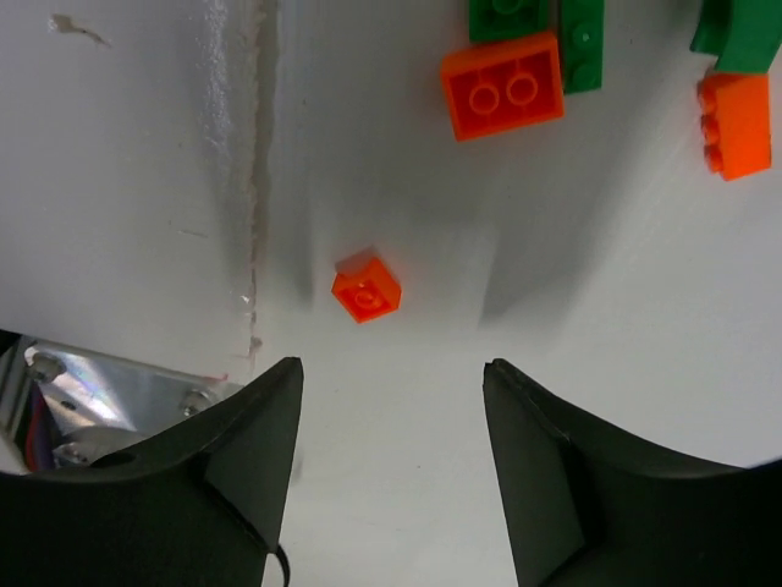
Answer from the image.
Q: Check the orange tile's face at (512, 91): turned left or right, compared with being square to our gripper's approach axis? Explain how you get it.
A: Normal (right, down, forward): x=-0.17, y=0.57, z=-0.81
Fingers: x=0.00, y=-0.75, z=0.67
Result: Left.
